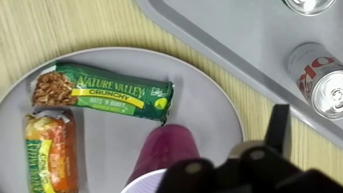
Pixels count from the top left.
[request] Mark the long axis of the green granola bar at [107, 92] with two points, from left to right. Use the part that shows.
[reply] [34, 78] and [170, 104]
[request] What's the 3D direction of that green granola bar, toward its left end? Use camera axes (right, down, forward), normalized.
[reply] (-0.98, -0.22, -0.02)
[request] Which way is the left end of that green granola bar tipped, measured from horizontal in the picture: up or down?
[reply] Up.
